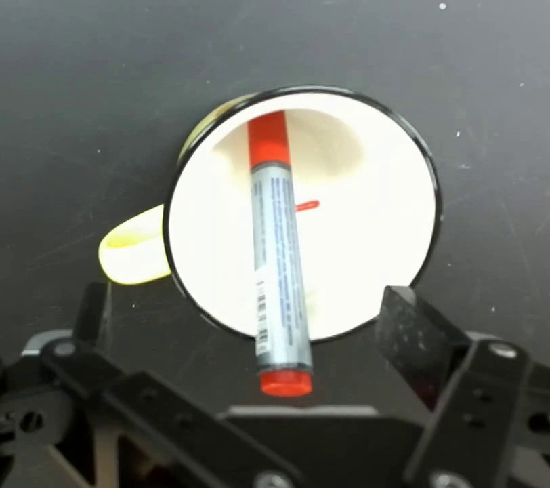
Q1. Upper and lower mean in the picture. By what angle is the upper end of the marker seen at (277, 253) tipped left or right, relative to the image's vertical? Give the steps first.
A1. Ends: upper (267, 113); lower (287, 396)
Result: 4° left

